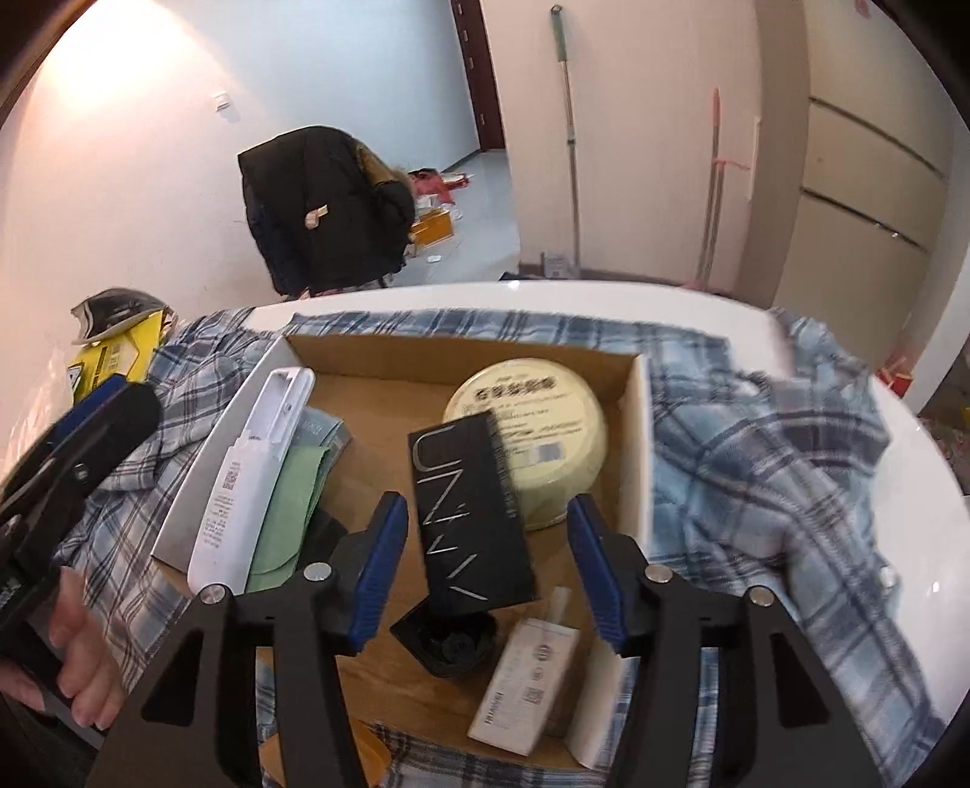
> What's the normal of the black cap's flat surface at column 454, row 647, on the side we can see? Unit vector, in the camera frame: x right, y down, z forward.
[-0.11, -0.63, -0.77]
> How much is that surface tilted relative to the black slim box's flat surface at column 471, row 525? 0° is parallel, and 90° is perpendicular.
9 degrees.
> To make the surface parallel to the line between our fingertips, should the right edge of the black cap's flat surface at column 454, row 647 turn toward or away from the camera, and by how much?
Turn it 7 degrees away from the camera.
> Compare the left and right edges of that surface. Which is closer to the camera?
The right edge.
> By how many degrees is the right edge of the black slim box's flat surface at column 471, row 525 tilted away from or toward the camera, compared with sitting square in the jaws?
11 degrees toward the camera.
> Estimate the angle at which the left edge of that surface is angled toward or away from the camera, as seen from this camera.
13 degrees away from the camera.
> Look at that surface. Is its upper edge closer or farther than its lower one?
Farther.
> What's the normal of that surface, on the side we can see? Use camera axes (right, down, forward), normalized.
[-0.19, -0.51, -0.84]
